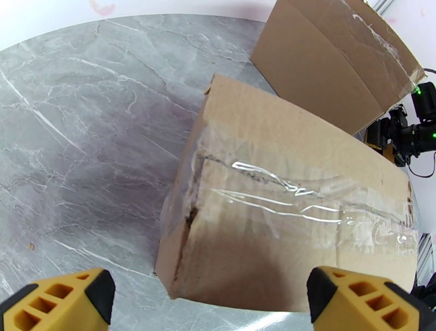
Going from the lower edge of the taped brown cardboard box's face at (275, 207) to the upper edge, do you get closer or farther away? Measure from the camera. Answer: Farther away
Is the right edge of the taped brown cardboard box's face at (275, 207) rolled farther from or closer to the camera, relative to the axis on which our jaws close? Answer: Farther from the camera
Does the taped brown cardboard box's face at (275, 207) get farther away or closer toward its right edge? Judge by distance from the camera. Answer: Farther away
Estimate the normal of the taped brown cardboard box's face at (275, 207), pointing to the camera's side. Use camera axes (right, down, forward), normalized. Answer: [0.31, -0.38, -0.87]
